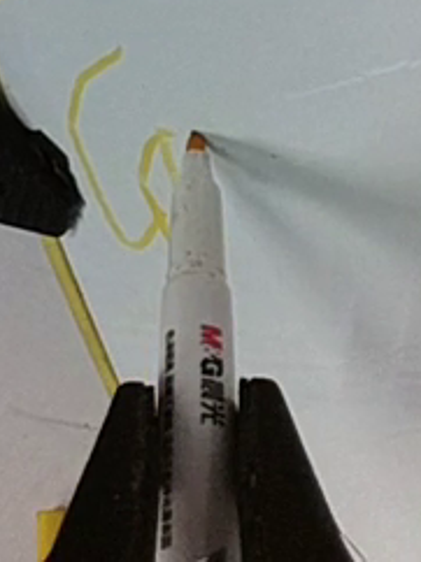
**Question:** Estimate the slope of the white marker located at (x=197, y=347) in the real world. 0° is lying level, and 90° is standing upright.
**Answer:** 15°.

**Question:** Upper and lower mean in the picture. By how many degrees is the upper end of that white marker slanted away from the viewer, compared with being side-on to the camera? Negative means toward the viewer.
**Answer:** 44

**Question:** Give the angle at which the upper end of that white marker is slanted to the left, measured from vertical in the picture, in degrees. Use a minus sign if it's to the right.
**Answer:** 0

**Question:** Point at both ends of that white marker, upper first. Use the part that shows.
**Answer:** (x=196, y=133) and (x=198, y=561)

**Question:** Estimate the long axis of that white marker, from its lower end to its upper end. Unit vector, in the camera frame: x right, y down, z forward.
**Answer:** [-0.02, -0.70, 0.71]

